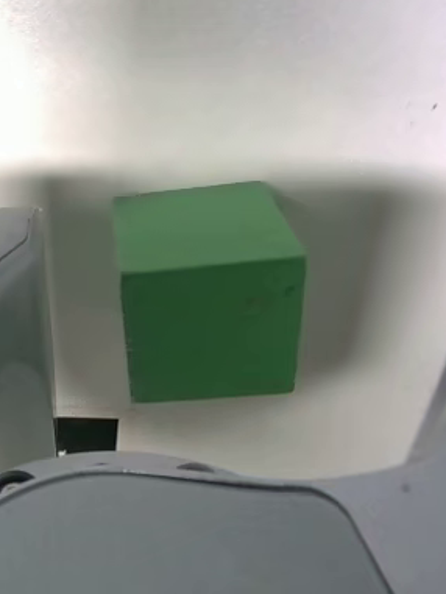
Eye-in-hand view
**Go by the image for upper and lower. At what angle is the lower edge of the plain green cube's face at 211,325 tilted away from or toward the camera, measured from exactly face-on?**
away by 37 degrees

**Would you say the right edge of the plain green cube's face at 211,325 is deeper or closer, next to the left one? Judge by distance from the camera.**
deeper

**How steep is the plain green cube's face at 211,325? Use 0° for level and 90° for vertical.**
1 degree

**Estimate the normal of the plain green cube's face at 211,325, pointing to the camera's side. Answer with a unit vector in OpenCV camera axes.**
x=0.19, y=0.56, z=-0.81

